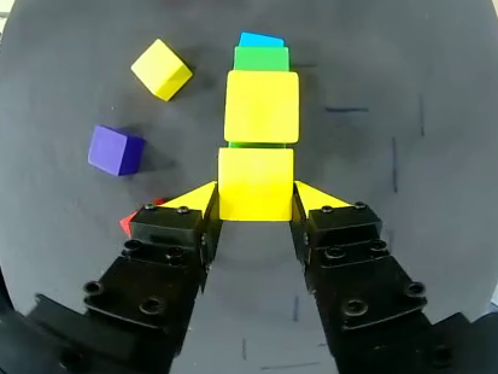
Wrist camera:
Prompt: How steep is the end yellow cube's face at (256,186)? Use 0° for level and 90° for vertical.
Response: 8°

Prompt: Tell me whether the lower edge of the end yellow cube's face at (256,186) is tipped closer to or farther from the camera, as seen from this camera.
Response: farther

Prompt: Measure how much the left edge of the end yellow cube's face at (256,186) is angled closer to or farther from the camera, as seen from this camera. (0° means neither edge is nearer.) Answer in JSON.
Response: {"direction": "farther", "degrees": 2}

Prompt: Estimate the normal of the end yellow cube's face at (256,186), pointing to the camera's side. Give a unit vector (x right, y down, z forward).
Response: [-0.06, 0.29, -0.96]

